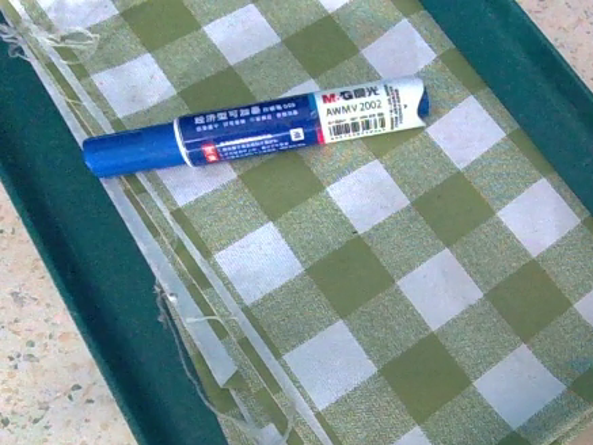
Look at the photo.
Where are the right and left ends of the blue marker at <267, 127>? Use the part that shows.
<427, 98> and <86, 161>
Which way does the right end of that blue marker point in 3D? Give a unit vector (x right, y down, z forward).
(0.97, -0.23, -0.06)
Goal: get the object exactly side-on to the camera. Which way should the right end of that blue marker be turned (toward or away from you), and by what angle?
Turn it away from me by 4 deg
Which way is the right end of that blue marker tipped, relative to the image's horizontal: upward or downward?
Upward
